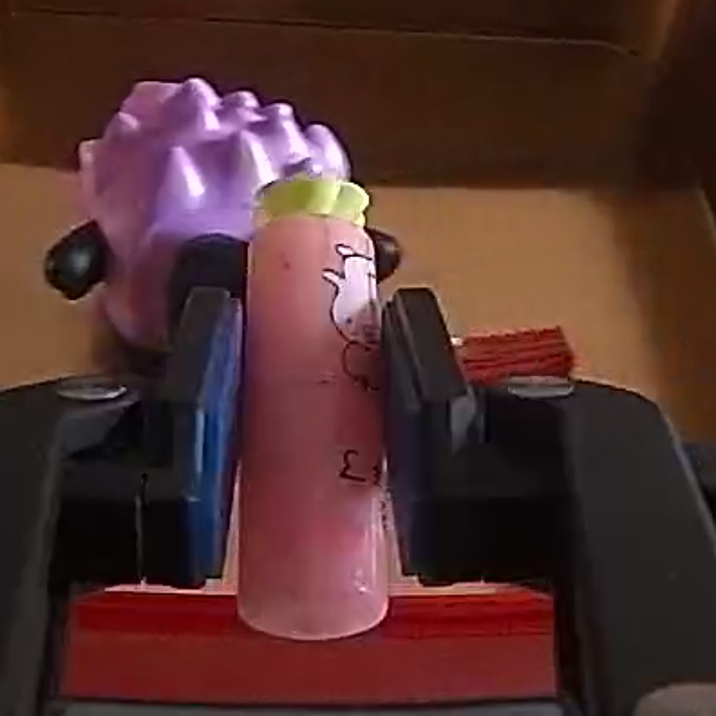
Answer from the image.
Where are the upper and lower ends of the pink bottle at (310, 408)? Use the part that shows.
(303, 175) and (318, 639)
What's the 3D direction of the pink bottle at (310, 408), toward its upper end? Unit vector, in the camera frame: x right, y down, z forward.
[-0.05, -0.93, 0.37]
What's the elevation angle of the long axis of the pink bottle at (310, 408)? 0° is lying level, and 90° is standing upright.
13 degrees
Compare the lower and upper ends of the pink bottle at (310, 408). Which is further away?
Upper
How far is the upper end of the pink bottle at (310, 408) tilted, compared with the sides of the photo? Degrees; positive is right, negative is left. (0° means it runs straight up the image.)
-2
